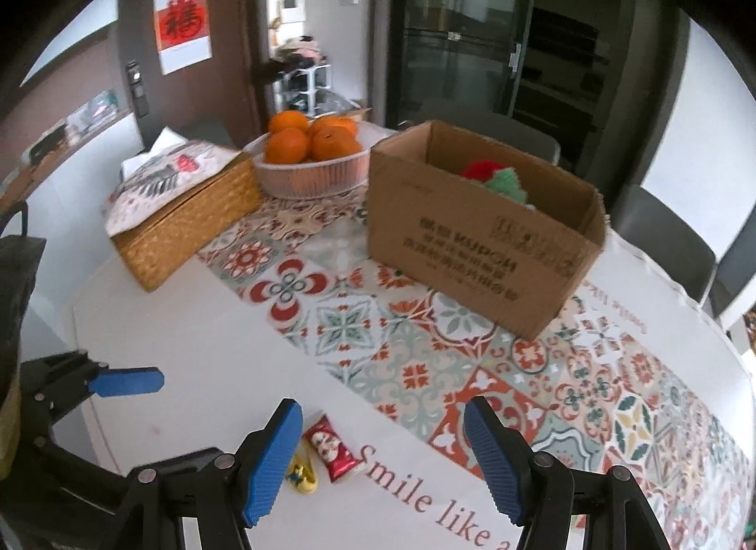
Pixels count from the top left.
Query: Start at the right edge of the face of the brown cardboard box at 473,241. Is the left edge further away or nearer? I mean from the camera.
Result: Further away.
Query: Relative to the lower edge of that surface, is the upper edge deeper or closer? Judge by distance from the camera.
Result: Closer.
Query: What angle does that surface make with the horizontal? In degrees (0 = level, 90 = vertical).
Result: 90 degrees.
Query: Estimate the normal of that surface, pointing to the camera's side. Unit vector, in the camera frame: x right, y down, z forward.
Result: (-0.57, 0.60, -0.56)
